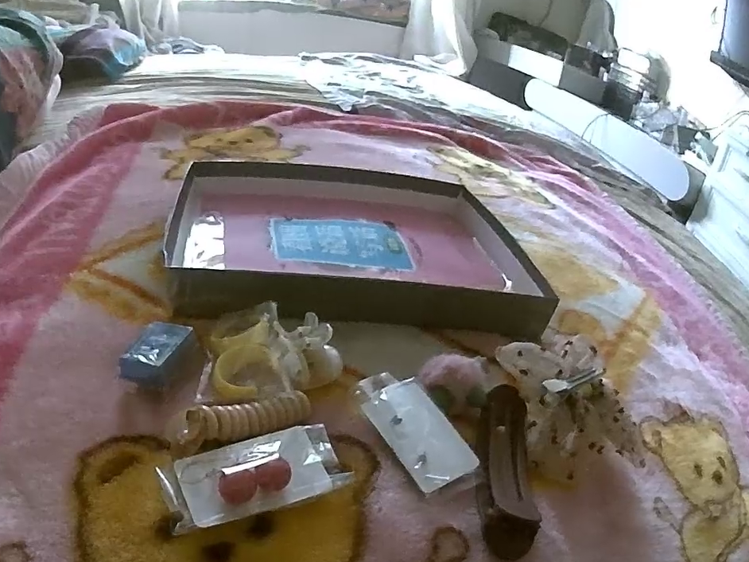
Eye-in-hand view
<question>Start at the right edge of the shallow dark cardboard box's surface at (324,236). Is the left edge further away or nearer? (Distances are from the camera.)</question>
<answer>Nearer.</answer>
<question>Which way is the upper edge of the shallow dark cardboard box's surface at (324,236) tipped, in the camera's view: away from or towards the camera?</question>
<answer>Away.</answer>
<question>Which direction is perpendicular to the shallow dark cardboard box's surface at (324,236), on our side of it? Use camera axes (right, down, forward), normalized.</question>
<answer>(0.20, -0.83, -0.52)</answer>
